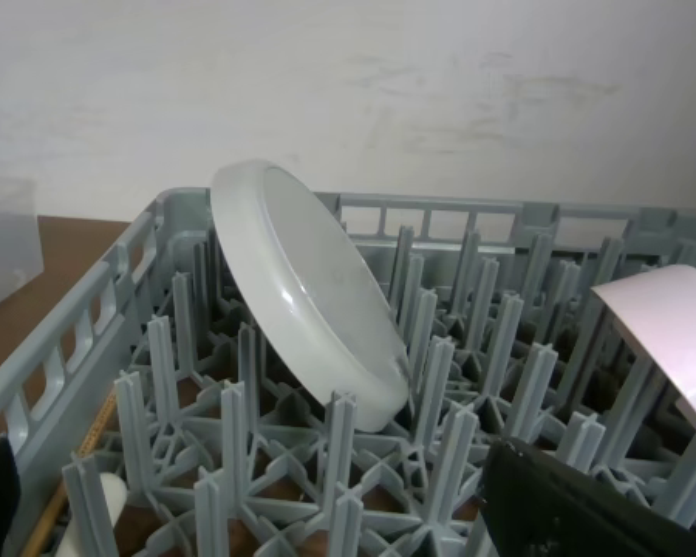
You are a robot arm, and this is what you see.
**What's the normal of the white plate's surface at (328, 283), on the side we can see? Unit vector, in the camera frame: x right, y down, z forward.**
x=0.84, y=-0.49, z=-0.25

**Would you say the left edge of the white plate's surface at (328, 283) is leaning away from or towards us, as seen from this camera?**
towards us

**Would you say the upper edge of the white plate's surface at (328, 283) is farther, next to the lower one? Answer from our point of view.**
yes

